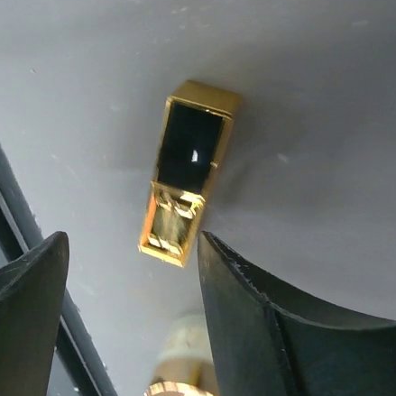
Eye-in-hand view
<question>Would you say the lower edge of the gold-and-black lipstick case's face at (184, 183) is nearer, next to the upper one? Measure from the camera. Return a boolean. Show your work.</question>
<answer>Normal (right, down, forward): (-0.22, 0.51, -0.83)
Result: False</answer>
